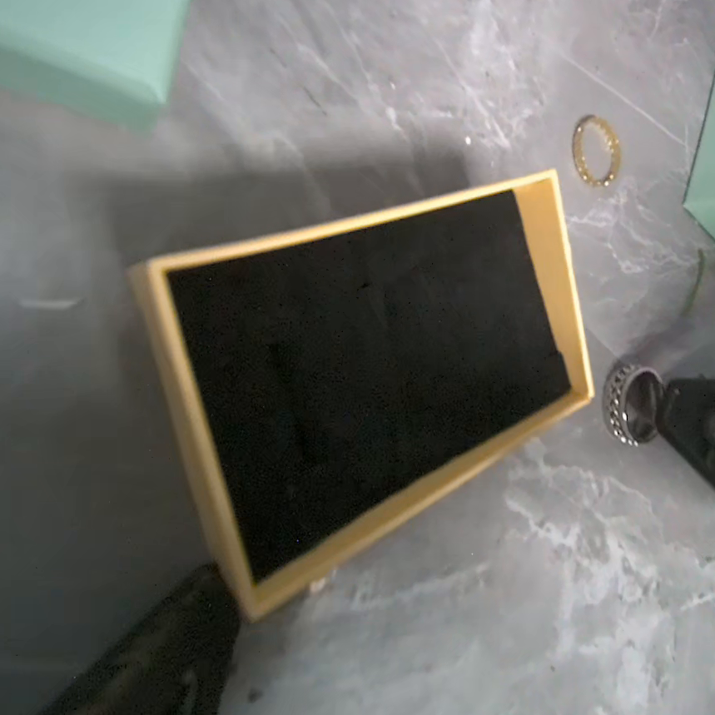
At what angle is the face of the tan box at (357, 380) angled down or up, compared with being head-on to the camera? 7 degrees down
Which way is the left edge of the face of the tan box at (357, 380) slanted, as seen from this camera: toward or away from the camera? toward
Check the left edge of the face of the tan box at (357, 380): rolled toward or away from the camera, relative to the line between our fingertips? toward
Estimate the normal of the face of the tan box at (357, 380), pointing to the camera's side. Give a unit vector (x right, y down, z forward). (0.43, 0.08, -0.90)
